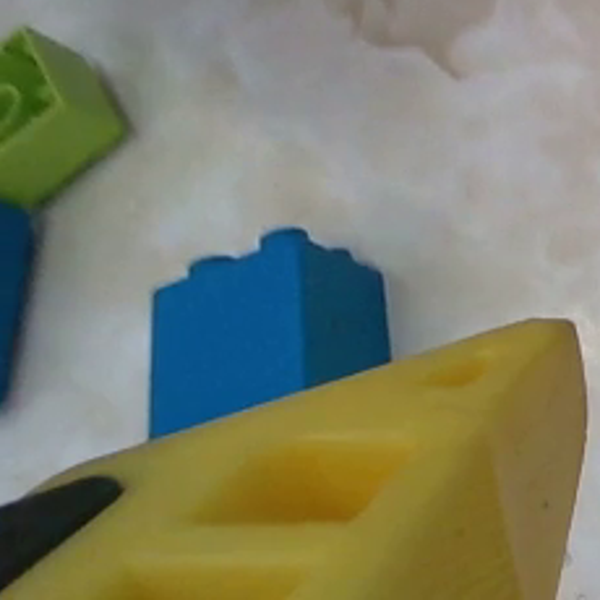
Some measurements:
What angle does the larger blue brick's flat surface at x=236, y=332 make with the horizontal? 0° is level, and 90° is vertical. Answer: 1°
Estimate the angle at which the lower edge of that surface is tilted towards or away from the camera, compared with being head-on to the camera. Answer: 17° towards the camera
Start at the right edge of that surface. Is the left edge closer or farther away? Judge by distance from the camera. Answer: farther away
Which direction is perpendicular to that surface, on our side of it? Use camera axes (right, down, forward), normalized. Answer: x=-0.57, y=-0.25, z=-0.78
